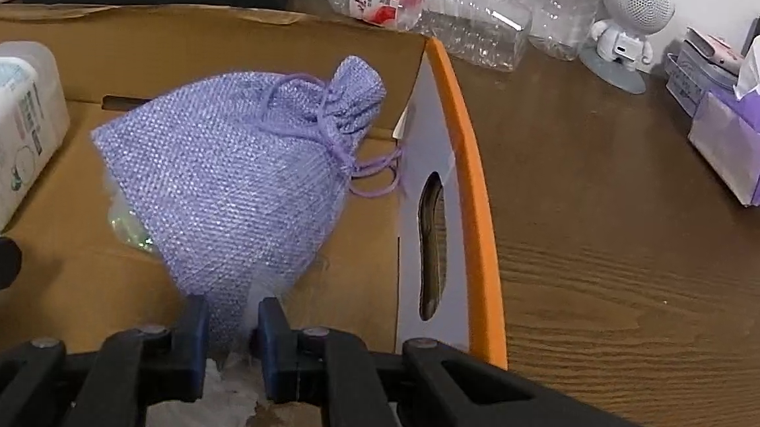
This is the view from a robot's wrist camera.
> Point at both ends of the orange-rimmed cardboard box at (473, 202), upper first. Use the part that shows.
(436, 36) and (491, 371)
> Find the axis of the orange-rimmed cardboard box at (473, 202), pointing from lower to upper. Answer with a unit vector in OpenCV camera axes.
(0.02, -0.70, 0.72)
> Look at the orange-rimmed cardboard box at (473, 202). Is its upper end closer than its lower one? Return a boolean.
false
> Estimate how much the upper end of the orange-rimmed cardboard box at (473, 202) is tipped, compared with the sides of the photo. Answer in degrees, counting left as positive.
9
